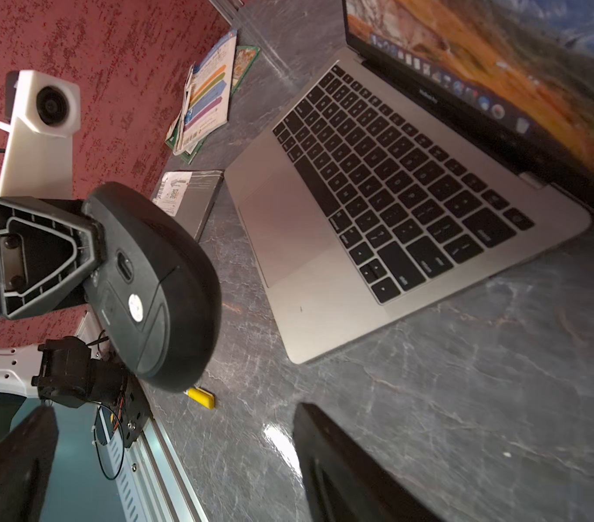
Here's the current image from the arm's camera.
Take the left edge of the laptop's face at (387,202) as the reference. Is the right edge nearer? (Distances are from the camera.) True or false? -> True
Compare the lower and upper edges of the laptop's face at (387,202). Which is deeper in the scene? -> Upper
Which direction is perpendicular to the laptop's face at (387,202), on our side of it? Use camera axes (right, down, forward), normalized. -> [-0.51, -0.33, -0.79]
